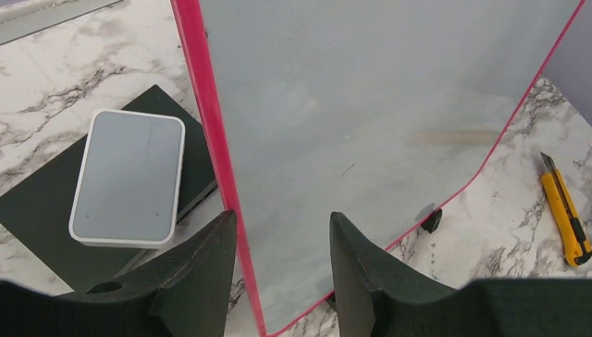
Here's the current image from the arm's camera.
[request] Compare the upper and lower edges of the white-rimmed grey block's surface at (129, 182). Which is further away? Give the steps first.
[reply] Normal (right, down, forward): x=0.27, y=-0.33, z=-0.90
Result: The upper edge.
